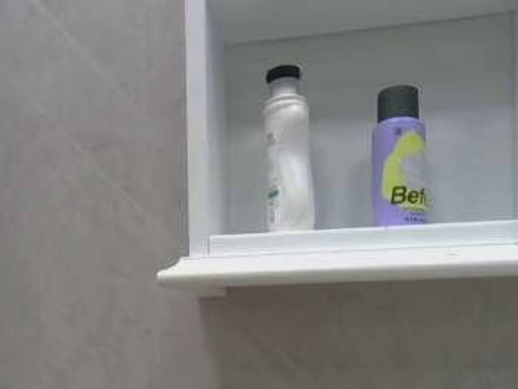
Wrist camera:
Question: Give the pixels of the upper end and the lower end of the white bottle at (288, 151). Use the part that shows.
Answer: (285, 66) and (291, 230)

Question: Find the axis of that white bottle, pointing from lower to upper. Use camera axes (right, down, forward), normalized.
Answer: x=-0.04, y=-0.96, z=0.28

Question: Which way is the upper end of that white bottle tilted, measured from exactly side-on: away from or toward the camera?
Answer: away

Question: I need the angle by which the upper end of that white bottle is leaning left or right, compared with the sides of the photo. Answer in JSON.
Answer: {"direction": "left", "degrees": 2}

